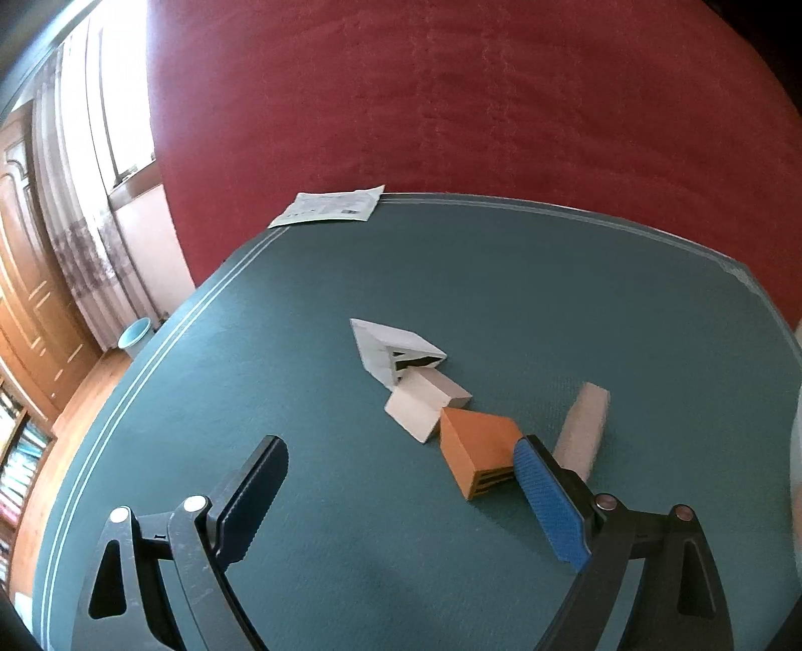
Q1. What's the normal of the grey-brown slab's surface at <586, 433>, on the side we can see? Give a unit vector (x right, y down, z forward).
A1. (-0.13, -0.73, -0.67)

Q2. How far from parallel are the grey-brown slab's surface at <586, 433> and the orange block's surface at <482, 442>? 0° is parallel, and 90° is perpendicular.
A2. 26 degrees

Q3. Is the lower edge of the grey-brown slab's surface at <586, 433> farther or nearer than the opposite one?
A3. nearer

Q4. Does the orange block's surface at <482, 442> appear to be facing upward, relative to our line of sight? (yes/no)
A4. yes

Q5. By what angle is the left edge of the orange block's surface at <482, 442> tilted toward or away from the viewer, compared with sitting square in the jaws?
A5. toward by 13 degrees

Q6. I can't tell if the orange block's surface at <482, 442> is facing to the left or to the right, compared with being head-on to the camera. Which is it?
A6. right

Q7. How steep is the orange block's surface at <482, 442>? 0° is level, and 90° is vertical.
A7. 24 degrees

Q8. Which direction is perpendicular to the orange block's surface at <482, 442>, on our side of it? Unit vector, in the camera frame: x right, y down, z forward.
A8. (0.23, -0.86, -0.45)

